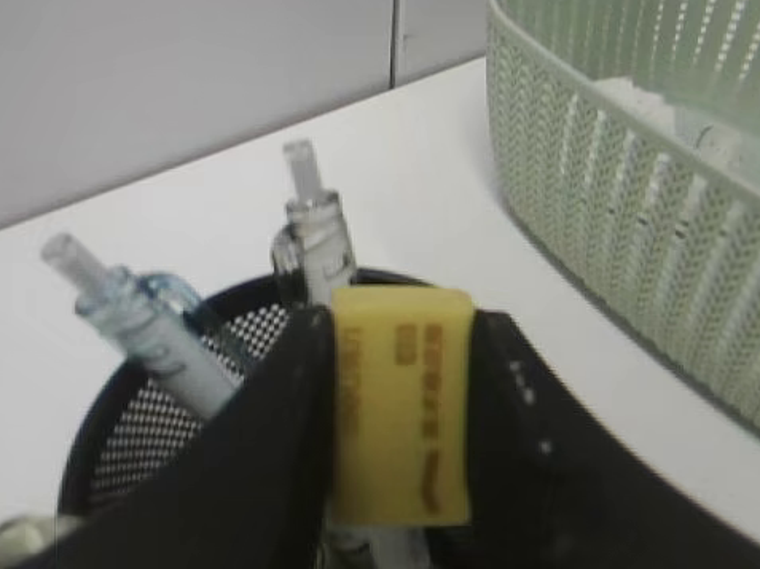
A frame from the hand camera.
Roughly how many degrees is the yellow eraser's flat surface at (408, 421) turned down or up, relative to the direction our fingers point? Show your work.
Normal (right, down, forward): x=0.01, y=0.26, z=-0.97
Fingers: x=0.01, y=-0.50, z=0.86
Result: 15° up
